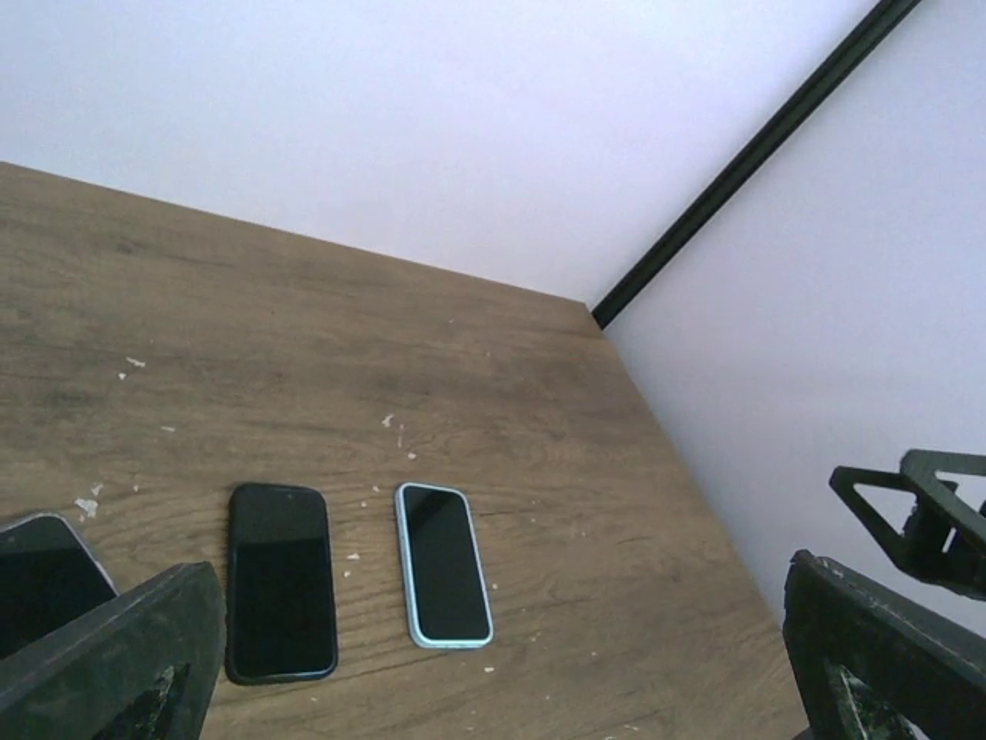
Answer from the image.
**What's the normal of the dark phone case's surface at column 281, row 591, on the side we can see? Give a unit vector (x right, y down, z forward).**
(0.54, -0.63, -0.55)

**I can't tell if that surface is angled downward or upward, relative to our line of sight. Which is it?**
Upward.

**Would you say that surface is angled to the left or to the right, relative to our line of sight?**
To the right.

